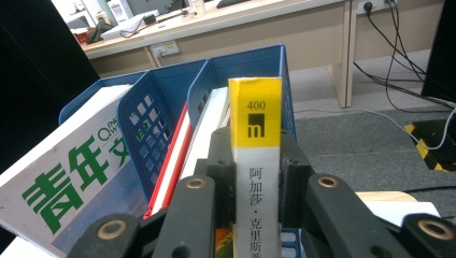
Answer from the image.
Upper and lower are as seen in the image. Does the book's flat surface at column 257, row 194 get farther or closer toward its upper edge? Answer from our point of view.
closer
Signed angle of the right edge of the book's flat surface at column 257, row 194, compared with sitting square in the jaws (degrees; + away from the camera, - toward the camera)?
-1
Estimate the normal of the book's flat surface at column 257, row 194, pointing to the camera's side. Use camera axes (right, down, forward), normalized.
(0.00, 0.18, -0.98)
